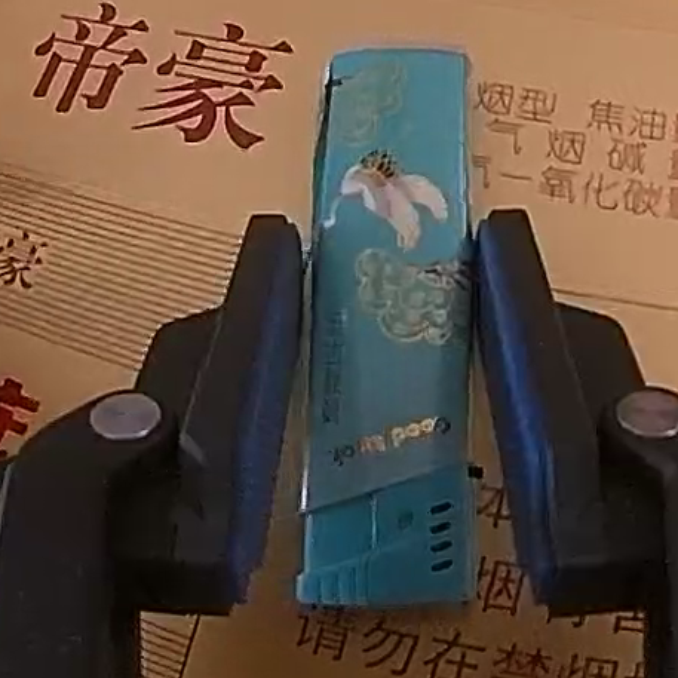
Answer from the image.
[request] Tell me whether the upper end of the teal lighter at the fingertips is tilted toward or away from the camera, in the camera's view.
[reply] away
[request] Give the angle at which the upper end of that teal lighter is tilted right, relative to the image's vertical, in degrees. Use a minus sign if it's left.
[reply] 1
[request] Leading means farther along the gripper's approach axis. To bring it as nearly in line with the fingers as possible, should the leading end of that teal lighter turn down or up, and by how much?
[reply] turn it down by 43°
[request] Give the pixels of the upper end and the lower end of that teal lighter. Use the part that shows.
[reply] (395, 49) and (389, 607)
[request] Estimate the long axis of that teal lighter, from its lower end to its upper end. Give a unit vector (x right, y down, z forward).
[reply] [0.03, -0.98, 0.19]
